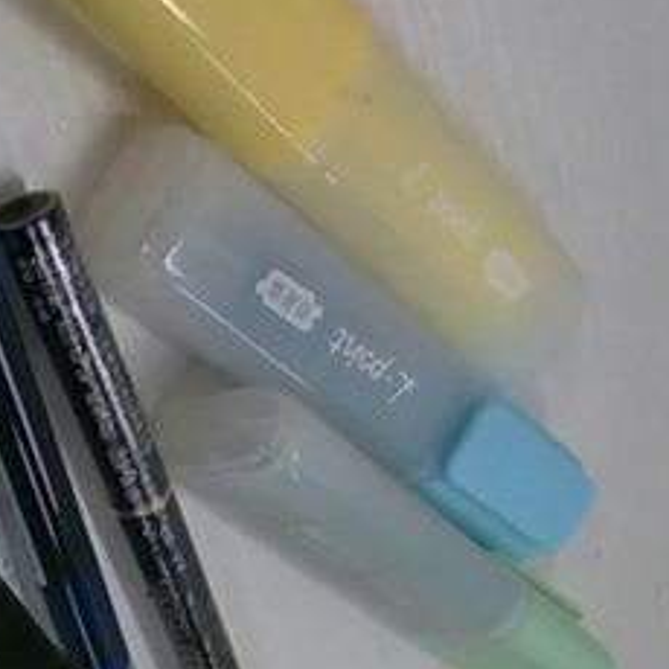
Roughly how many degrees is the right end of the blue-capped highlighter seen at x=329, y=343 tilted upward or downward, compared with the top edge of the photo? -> down by 38°
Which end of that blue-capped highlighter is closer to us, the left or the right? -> left
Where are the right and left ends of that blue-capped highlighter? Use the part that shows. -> x=574, y=533 and x=105, y=171
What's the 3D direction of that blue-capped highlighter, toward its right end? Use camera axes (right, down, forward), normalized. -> [0.58, 0.48, 0.66]
